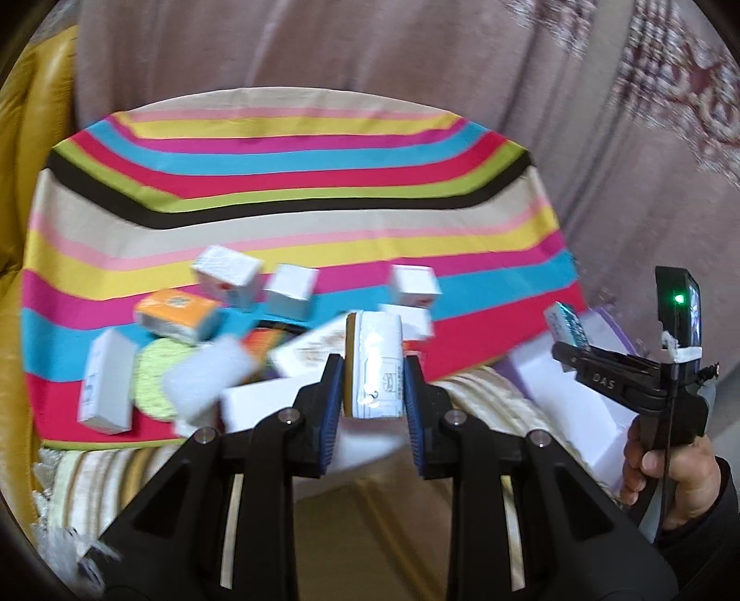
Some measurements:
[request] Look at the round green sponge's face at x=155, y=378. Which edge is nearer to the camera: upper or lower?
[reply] Lower.
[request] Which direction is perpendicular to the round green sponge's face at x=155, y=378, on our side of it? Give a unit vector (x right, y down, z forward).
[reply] (0.21, -0.66, -0.72)
